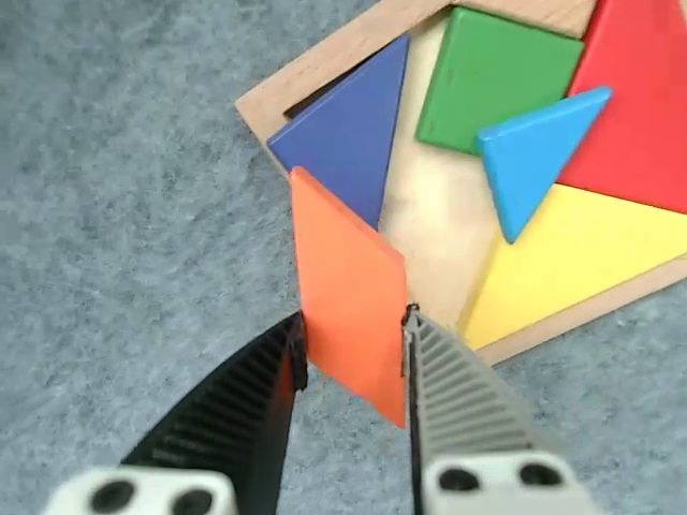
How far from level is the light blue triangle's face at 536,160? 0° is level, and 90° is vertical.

1 degree.

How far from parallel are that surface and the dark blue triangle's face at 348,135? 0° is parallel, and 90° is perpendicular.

10 degrees.

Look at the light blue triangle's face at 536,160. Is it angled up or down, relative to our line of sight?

Down.

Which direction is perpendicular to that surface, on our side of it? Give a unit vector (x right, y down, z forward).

[0.00, 0.46, -0.89]

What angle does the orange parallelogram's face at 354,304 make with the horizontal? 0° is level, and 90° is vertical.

16 degrees.

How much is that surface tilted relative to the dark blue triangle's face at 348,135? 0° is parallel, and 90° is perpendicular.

24 degrees.

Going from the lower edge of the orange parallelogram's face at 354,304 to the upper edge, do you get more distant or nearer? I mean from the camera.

Nearer.

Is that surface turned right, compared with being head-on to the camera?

No.

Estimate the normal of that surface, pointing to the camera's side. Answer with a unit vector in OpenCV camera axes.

[-0.27, 0.39, -0.88]

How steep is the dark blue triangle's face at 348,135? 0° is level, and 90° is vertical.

9 degrees.

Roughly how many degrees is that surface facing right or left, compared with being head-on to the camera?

9 degrees right.

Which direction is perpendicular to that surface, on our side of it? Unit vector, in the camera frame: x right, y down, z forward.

[0.15, 0.37, -0.92]

